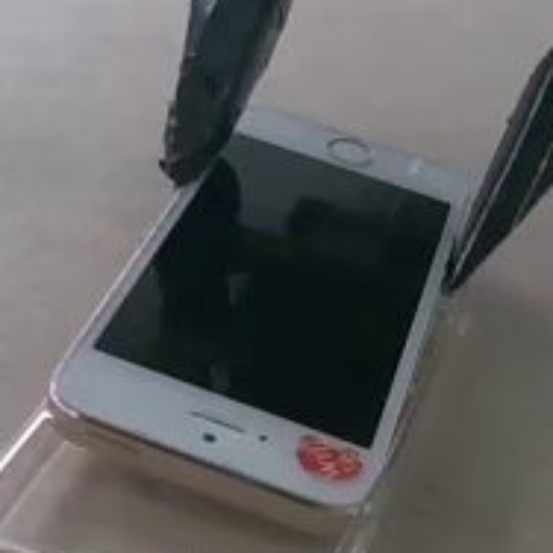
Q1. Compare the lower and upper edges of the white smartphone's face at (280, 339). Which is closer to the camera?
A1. the lower edge

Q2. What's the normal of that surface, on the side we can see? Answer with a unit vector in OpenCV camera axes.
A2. x=0.22, y=-0.80, z=-0.56

